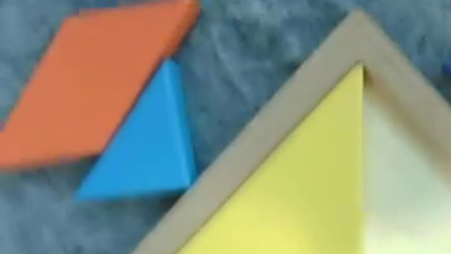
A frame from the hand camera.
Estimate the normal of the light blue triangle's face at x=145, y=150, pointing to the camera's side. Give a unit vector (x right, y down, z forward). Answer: (-0.27, -0.07, -0.96)
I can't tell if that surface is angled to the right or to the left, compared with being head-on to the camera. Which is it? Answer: Left.
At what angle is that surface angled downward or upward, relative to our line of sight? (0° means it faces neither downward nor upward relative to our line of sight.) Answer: 1 degree up.
